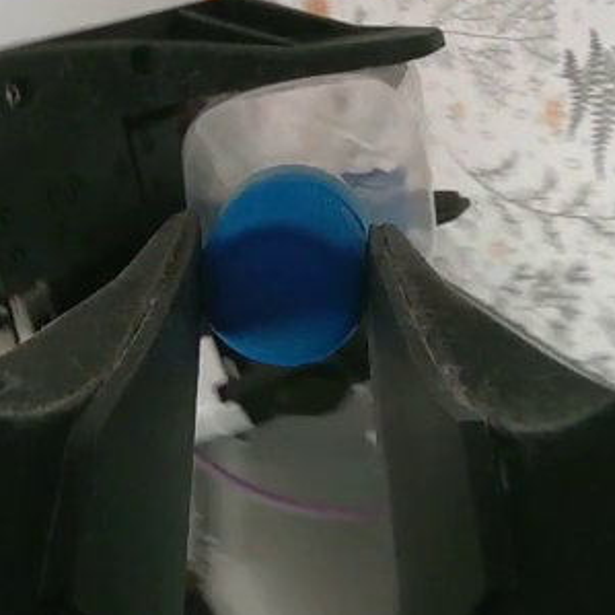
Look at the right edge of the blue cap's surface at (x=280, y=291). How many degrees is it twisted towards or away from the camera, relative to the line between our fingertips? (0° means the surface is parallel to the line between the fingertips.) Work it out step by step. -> Normal (right, down, forward): x=-0.03, y=0.46, z=-0.89
Line between the fingertips: x=1.00, y=0.00, z=0.01
Result: towards the camera by 2 deg
